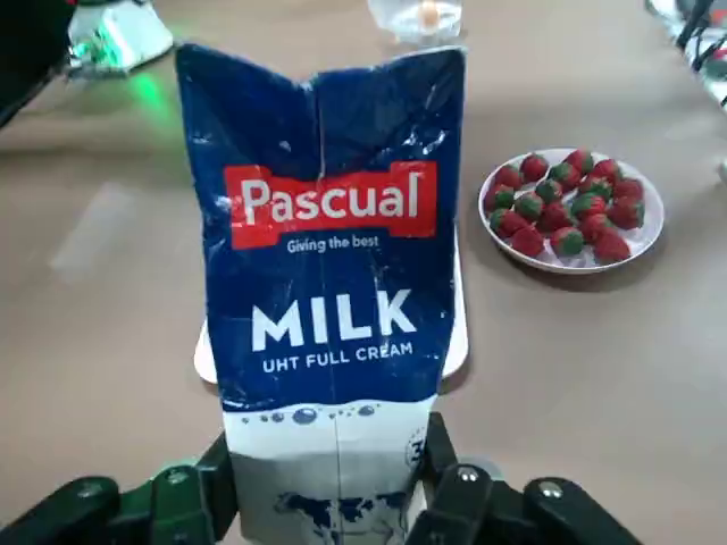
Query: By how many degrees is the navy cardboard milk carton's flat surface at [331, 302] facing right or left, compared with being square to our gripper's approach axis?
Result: right by 7°
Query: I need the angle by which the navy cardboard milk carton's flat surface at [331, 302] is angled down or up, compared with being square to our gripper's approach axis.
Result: down by 10°
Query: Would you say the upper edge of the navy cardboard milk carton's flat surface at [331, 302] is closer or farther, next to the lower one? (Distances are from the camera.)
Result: closer
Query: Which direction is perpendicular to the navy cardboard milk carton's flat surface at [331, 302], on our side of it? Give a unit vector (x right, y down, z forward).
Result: [0.12, 0.27, -0.95]
